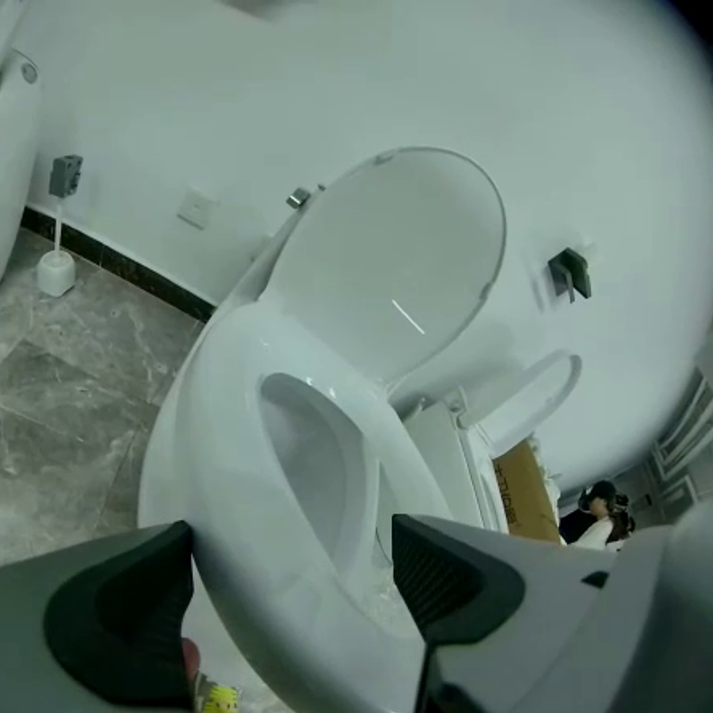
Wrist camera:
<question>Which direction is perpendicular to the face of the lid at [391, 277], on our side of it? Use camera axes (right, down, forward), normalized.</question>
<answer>[0.20, 0.43, -0.88]</answer>
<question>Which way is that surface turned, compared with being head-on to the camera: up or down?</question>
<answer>Down</answer>
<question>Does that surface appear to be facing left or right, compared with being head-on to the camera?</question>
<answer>Right</answer>
